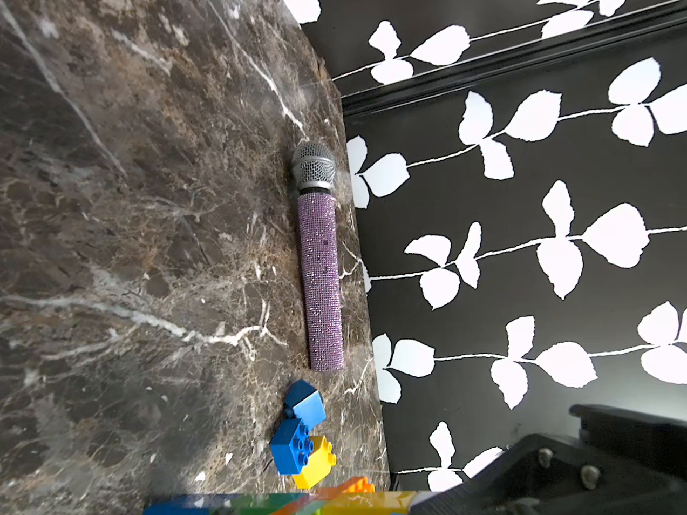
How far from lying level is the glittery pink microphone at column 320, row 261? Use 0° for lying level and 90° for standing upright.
3 degrees
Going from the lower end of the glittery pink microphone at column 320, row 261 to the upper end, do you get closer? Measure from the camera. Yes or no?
no
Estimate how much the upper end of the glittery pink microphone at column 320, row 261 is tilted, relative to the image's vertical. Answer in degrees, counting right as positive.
-4
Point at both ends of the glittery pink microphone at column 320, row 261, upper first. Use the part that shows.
column 312, row 141 and column 327, row 370
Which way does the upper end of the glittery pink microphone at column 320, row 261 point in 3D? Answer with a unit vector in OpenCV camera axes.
[-0.07, -0.99, 0.16]
